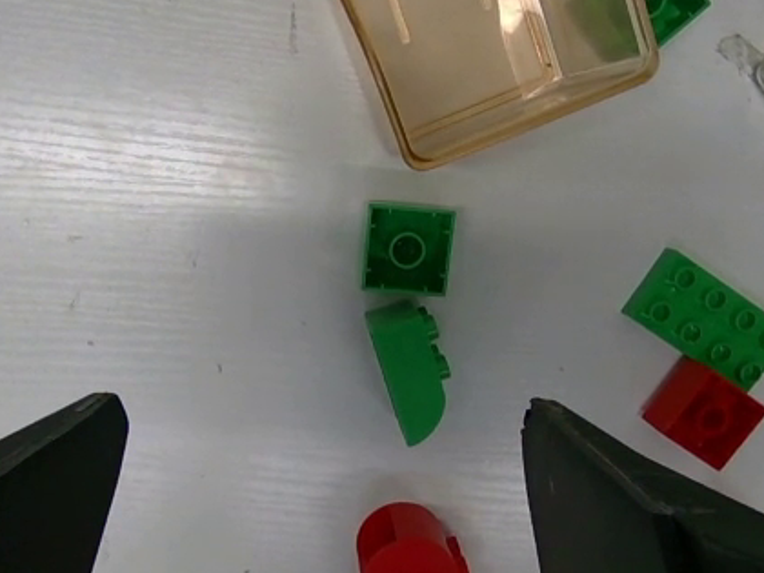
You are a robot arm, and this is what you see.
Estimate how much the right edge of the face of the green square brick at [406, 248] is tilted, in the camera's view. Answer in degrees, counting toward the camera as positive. -6
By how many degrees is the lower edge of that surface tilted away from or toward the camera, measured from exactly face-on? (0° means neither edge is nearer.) Away by 9 degrees.
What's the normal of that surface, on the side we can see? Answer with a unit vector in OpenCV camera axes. [0.07, 0.20, -0.98]
